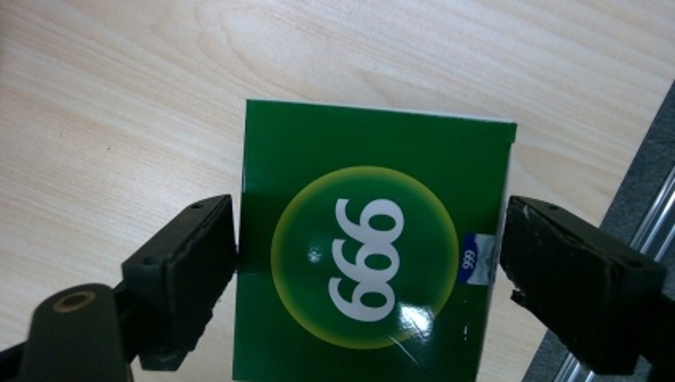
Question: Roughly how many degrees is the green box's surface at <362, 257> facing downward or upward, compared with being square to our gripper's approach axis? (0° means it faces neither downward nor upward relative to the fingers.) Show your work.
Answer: Normal (right, down, forward): x=-0.02, y=0.10, z=-0.99
Fingers: x=-0.01, y=-0.30, z=0.96
Result: 11° up

